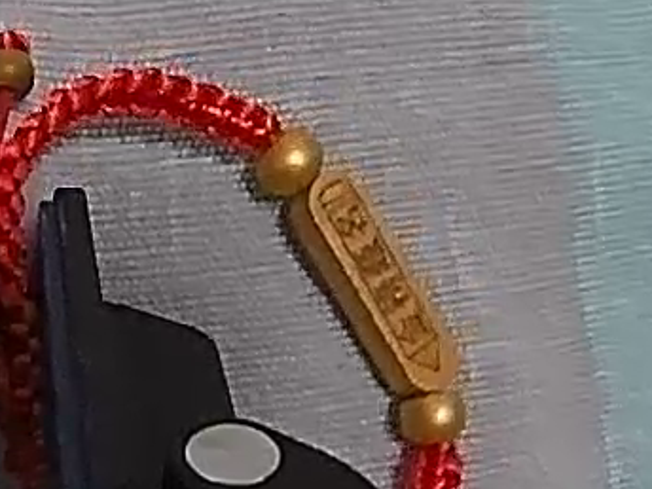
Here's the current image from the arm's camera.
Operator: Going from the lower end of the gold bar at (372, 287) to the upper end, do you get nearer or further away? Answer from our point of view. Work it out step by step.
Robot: Ends: upper (304, 178); lower (438, 396)
Axis, lower to upper (right, down, forward): [-0.53, -0.84, -0.10]
Result: Nearer.
